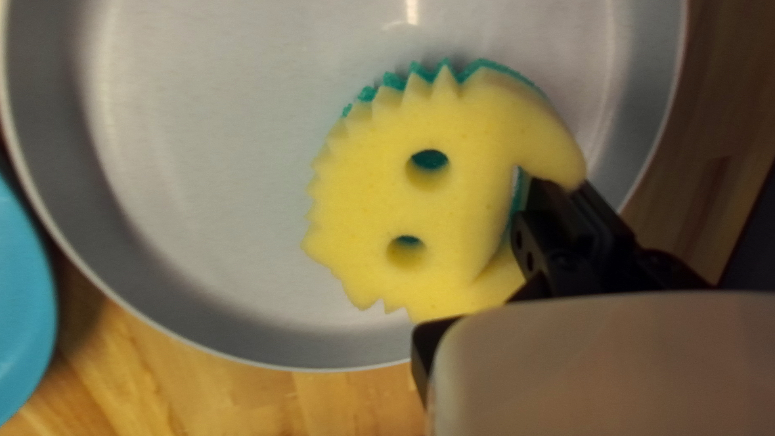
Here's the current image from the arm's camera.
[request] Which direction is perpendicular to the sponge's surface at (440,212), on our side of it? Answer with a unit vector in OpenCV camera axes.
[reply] x=-0.07, y=0.45, z=-0.89
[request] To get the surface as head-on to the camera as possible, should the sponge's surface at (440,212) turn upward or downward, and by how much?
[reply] turn it up by 26°
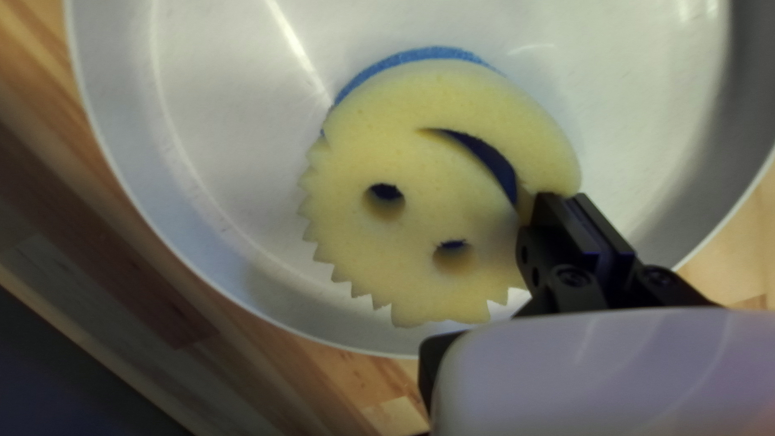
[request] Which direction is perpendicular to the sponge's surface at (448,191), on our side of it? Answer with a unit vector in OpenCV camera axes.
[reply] x=-0.14, y=0.50, z=-0.85
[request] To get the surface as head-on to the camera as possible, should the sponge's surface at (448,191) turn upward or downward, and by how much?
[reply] turn it up by 27°
